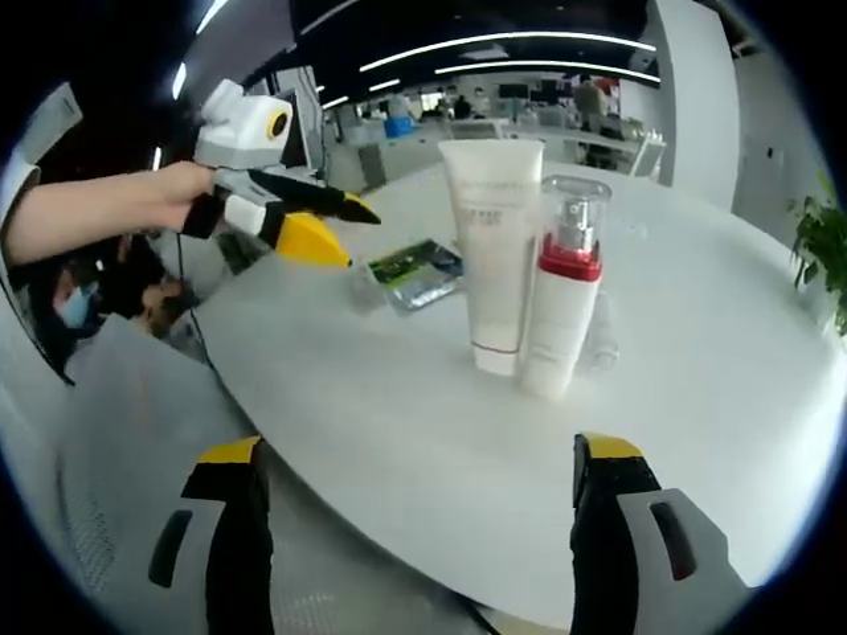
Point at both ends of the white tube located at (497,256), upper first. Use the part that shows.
(486,138) and (498,376)
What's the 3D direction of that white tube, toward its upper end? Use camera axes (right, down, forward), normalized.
[-0.16, -0.80, -0.58]
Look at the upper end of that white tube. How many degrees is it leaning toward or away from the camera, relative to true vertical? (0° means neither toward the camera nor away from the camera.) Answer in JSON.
{"direction": "away", "degrees": 5}
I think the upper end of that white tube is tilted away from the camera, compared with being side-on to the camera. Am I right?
nope
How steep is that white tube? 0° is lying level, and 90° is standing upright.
85 degrees
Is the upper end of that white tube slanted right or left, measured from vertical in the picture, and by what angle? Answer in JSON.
{"direction": "left", "degrees": 3}
